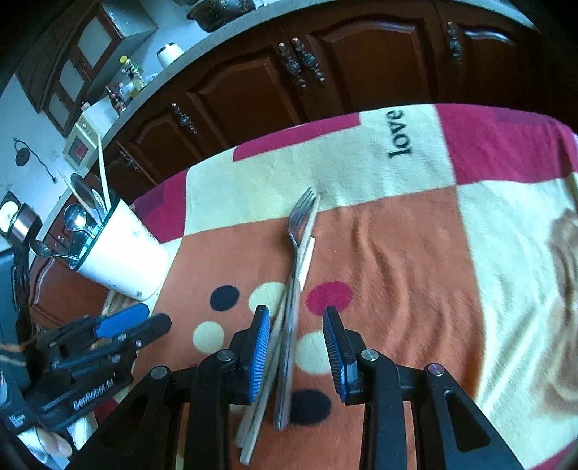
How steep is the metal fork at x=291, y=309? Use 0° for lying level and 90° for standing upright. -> 1°
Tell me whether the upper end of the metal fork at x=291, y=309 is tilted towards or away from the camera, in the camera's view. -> away
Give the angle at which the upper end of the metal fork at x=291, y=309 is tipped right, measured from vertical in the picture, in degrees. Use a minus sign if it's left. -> 4
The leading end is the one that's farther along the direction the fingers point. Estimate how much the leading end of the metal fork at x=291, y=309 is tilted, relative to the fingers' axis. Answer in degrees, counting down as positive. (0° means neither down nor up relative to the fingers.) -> -45
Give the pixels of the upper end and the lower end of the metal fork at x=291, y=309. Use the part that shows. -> x=300, y=186 and x=281, y=430
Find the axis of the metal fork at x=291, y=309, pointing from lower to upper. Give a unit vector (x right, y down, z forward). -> (0.08, -0.80, 0.59)
